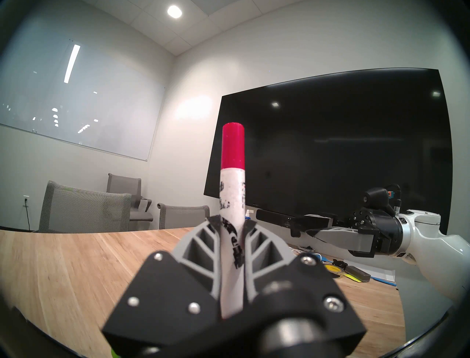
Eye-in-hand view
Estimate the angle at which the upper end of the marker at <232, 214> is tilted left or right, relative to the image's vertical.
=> 0 deg
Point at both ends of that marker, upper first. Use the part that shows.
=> <232, 122> and <233, 318>
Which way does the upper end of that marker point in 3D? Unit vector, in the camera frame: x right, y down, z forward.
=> x=-0.01, y=-0.97, z=0.25
